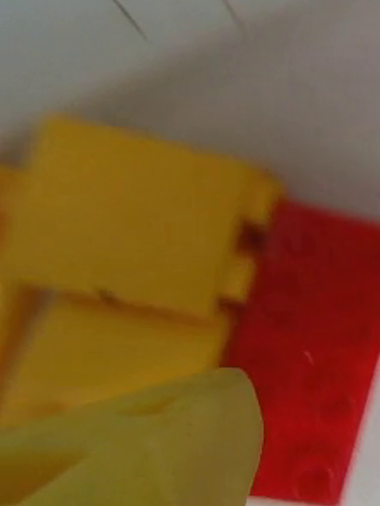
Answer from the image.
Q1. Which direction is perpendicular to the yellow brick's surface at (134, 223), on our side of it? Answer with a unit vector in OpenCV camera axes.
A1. (-0.19, 0.09, -0.98)

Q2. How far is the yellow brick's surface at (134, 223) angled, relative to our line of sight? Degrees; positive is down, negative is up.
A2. 3

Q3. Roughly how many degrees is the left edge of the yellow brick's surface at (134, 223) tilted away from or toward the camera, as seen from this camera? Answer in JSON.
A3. {"direction": "away", "degrees": 15}

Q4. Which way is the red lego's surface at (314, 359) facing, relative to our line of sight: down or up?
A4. down

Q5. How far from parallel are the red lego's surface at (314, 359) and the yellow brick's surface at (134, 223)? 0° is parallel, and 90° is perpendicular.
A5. 2°

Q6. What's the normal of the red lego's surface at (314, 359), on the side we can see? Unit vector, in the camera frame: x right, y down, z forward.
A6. (-0.17, 0.13, -0.98)

